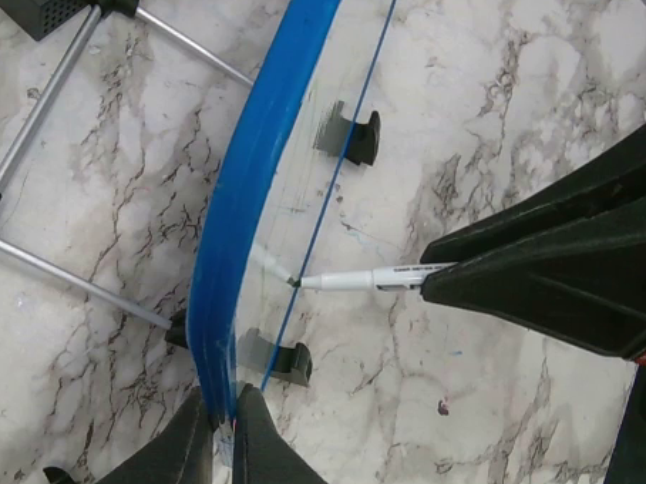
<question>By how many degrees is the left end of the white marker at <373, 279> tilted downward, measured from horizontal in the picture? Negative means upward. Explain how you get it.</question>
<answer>Ends: left <299, 285>; right <452, 272>
Result: 5</answer>
